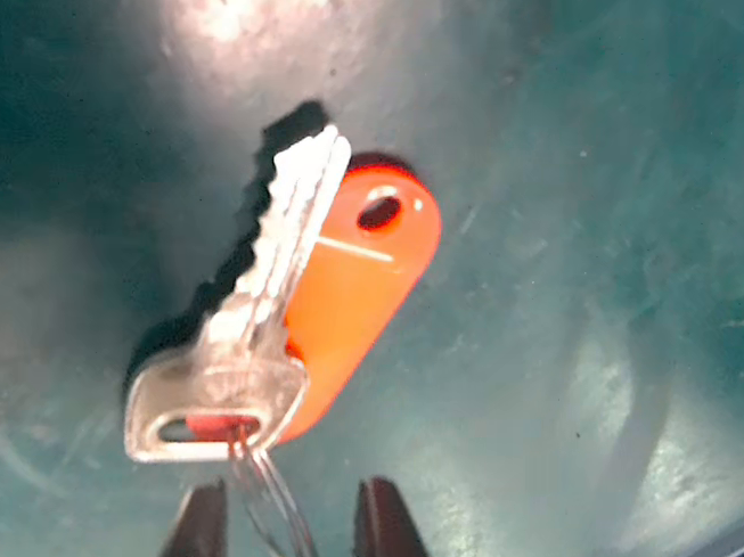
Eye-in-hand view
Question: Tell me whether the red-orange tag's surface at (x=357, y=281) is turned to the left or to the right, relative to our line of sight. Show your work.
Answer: Normal (right, down, forward): (0.39, 0.69, -0.60)
Result: To the right

